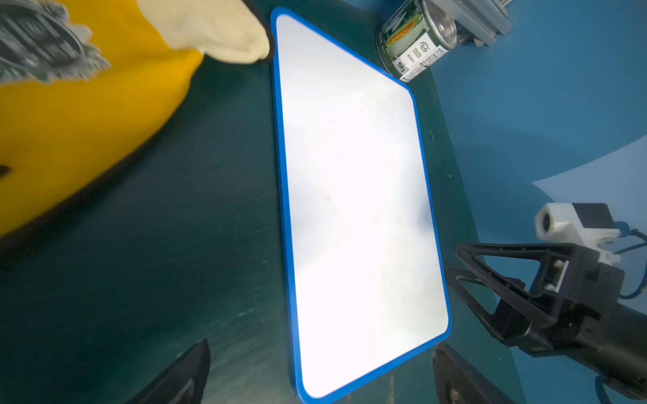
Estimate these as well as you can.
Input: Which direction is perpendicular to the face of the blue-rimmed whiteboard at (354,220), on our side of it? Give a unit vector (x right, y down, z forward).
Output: (0.58, -0.22, -0.79)
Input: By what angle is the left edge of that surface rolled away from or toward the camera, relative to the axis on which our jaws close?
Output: 35° toward
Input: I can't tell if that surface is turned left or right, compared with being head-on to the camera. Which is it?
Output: right
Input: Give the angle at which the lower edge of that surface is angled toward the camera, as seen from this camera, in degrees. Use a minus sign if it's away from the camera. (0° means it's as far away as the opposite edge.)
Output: 13
